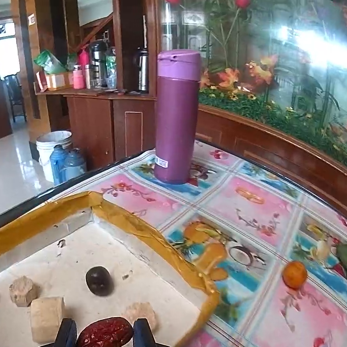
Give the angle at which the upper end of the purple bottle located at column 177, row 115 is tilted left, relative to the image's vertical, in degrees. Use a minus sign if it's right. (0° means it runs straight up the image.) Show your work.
Ends: upper column 177, row 48; lower column 172, row 183
Result: -2
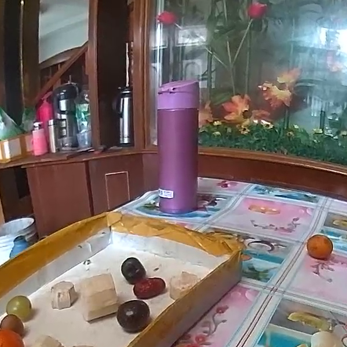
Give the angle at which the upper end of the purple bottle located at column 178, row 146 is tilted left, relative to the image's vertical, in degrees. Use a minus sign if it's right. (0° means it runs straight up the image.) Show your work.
Ends: upper column 178, row 80; lower column 178, row 214
Result: 0
